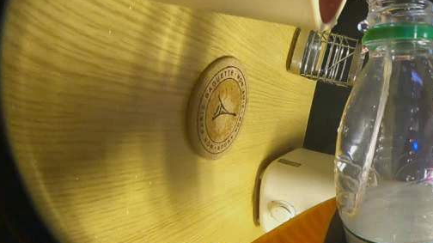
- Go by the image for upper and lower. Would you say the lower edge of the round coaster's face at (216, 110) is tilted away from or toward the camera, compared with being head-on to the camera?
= away
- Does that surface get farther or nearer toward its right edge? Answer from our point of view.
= farther
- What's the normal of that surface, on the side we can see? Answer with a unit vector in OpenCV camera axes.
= [0.82, 0.19, -0.53]
